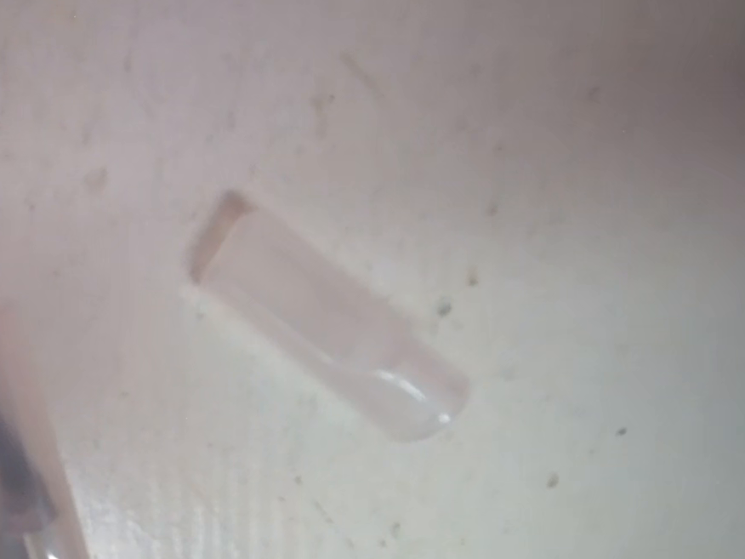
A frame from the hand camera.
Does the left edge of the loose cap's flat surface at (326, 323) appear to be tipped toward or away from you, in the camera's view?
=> toward
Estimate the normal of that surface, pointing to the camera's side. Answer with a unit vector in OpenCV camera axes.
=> (0.71, 0.07, -0.70)
